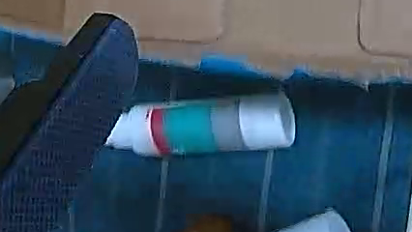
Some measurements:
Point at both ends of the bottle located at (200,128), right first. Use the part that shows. (295,119) and (105,132)
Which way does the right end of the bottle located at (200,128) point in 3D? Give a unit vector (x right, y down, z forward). [0.91, -0.10, -0.39]
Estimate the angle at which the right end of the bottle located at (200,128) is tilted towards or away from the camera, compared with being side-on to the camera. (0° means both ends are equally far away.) 25 deg towards the camera
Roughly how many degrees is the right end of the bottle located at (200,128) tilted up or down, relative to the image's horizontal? 4 deg up
